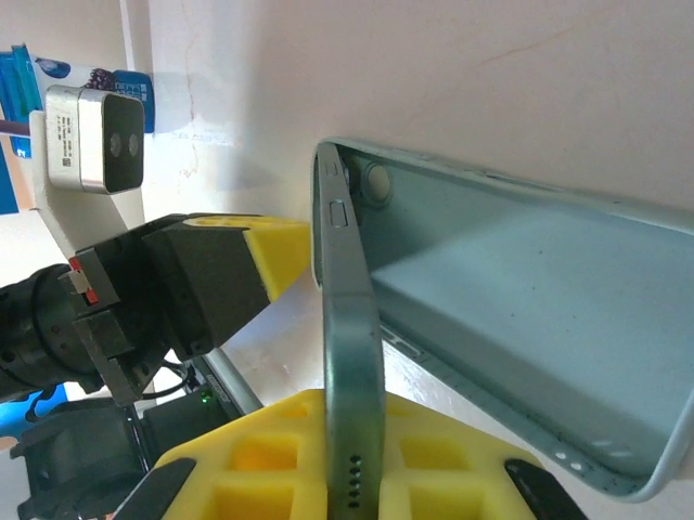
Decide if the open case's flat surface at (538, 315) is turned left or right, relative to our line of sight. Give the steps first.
Normal (right, down, forward): [-0.79, 0.19, -0.58]
Result: Left
